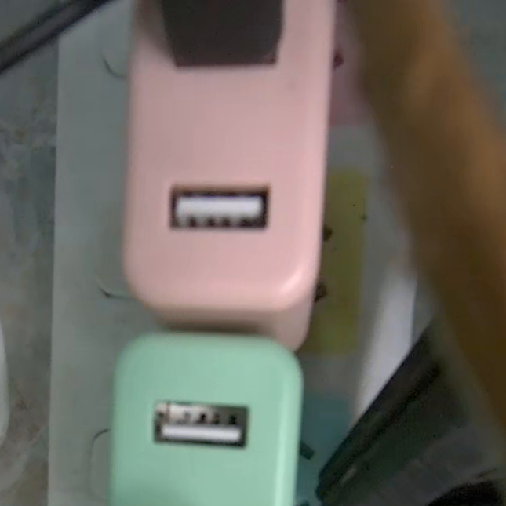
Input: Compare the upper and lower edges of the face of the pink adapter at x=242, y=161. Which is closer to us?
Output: the lower edge
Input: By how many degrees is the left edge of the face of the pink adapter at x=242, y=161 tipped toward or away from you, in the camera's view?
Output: 5° away from me
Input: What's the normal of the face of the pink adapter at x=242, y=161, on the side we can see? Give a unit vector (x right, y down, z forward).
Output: [-0.06, -0.25, -0.97]
